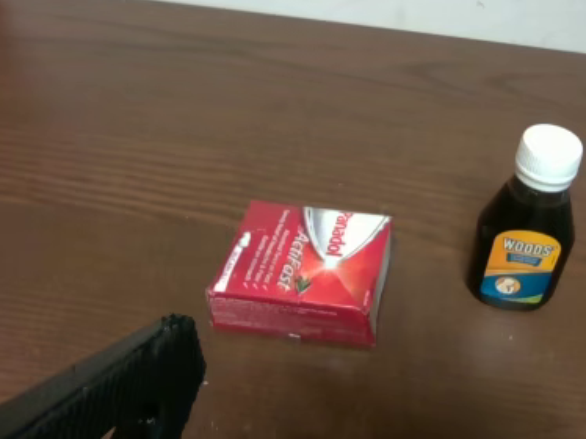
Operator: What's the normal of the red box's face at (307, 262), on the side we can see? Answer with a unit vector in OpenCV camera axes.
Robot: (-0.11, -0.68, -0.72)
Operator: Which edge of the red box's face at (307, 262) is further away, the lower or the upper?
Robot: Upper.
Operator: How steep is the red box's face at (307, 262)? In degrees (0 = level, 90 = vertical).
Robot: 3°.
